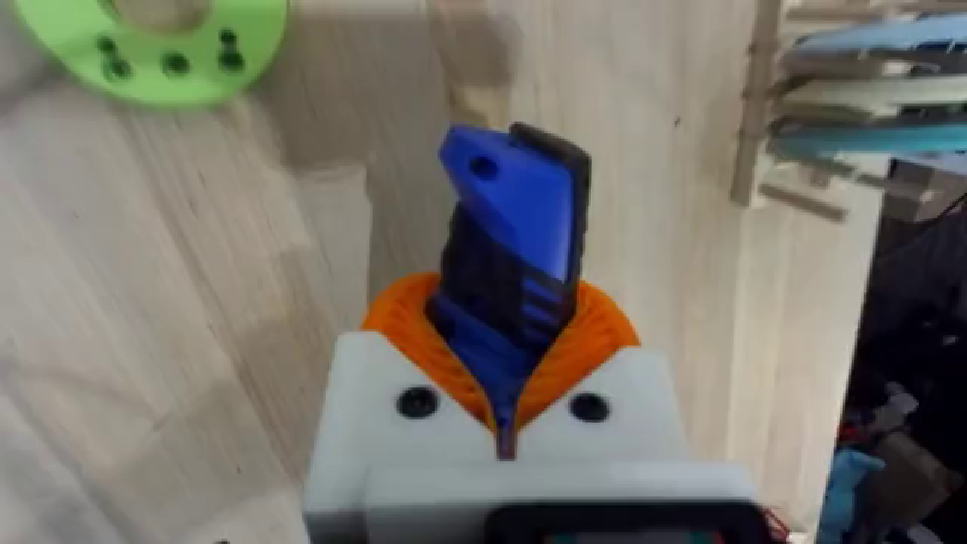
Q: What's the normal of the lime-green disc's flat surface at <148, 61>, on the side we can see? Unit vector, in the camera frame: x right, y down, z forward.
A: [0.32, 0.42, -0.85]
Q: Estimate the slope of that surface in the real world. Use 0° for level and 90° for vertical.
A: 2 degrees
